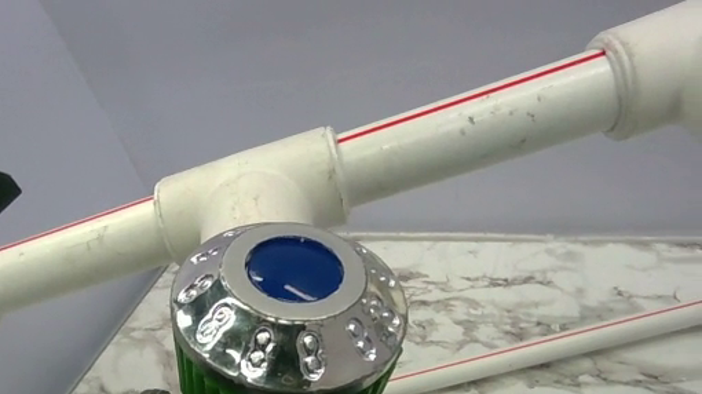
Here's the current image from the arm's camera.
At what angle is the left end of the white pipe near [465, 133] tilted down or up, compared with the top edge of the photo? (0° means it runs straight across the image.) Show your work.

Ends: left [340, 175]; right [616, 83]
Result: Down by 18°

